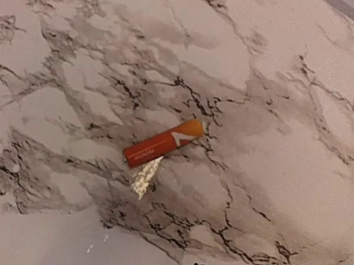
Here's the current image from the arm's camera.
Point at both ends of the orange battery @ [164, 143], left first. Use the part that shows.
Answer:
[126, 159] and [202, 126]
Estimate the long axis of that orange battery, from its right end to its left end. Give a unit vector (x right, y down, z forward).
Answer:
(-0.89, 0.39, -0.25)
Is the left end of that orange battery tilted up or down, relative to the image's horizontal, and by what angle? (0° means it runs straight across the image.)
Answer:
24° down
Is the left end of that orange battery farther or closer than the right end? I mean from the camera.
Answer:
closer
